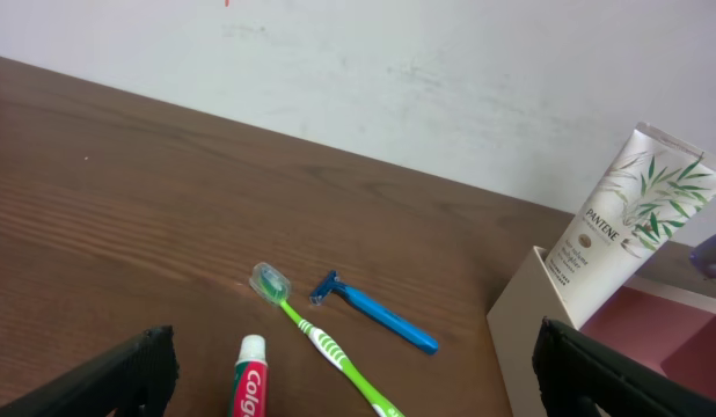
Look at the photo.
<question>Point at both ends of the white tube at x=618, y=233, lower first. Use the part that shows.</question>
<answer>x=556, y=313 and x=692, y=139</answer>
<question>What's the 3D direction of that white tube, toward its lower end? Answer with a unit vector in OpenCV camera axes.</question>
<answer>[-0.27, 0.83, 0.49]</answer>
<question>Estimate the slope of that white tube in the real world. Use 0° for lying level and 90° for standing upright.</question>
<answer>89°</answer>
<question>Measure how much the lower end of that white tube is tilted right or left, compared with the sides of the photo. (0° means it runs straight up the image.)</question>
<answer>left by 38°</answer>
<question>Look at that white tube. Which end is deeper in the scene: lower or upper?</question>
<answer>lower</answer>
